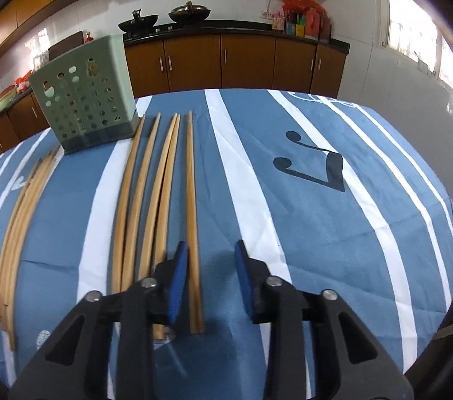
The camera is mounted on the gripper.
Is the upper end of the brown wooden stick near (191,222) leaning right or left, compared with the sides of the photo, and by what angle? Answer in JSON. {"direction": "left", "degrees": 2}
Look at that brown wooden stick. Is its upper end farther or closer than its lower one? farther
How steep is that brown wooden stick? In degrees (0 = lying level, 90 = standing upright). 1°
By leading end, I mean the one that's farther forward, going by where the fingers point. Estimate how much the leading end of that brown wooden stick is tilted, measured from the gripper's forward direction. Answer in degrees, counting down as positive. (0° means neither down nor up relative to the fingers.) -38
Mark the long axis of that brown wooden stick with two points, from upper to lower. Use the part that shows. (189,111) and (198,333)
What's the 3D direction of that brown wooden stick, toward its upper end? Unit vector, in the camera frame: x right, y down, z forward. [-0.14, -0.79, 0.60]
